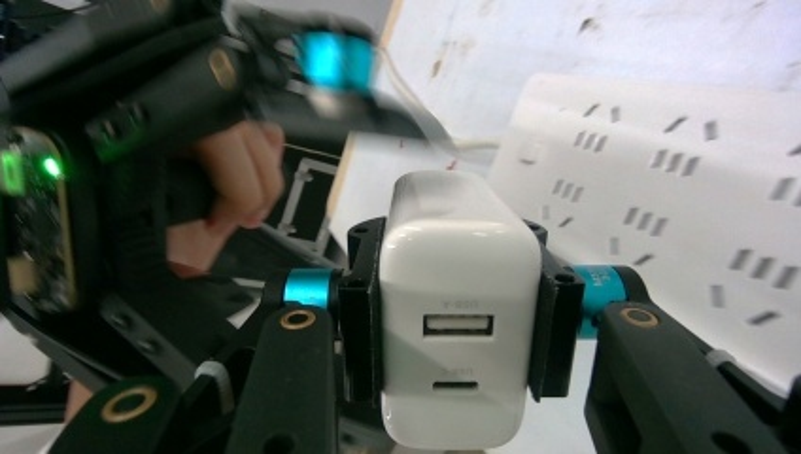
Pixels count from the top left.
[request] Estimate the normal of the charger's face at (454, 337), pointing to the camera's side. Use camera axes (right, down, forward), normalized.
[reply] x=-0.01, y=0.26, z=-0.97
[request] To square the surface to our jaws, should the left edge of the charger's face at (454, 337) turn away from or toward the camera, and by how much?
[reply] Turn it 1 deg toward the camera
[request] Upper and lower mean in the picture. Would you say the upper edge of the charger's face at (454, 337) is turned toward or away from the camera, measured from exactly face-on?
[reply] Toward
